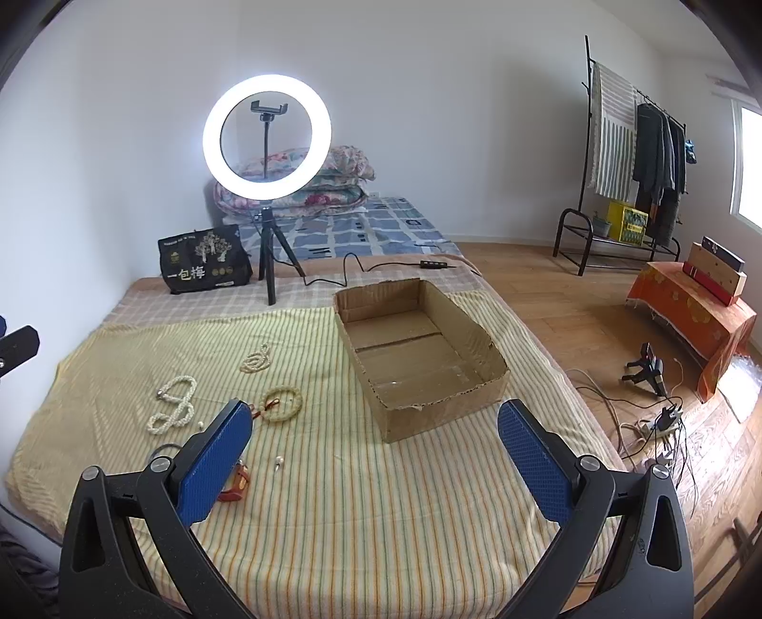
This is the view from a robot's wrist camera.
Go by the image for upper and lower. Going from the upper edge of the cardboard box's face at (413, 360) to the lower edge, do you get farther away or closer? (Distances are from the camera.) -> Closer.
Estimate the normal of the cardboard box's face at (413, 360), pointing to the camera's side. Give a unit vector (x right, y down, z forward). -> x=0.00, y=-0.85, z=-0.52
